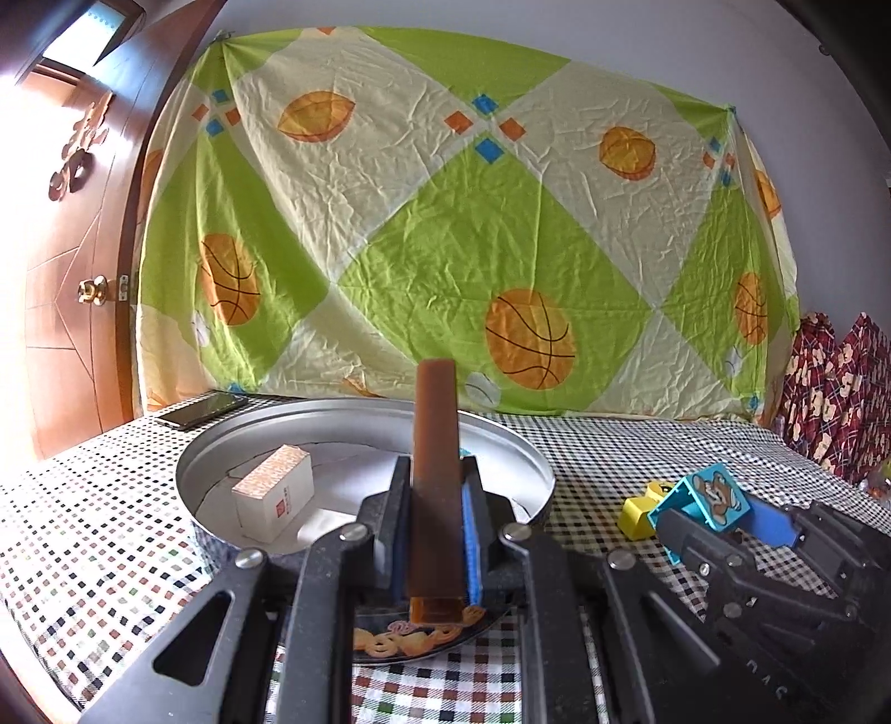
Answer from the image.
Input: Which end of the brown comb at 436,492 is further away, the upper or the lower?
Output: Upper
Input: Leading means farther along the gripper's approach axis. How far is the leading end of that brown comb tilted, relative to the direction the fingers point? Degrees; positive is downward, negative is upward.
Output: -36
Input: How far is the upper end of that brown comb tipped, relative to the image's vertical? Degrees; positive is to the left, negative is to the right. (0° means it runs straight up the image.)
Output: 0
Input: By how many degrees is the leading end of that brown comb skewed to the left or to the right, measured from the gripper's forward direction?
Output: 0 deg
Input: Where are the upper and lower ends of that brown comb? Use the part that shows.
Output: 436,358 and 435,624
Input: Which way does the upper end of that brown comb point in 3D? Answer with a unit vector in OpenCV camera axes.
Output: (-0.02, -0.75, 0.66)
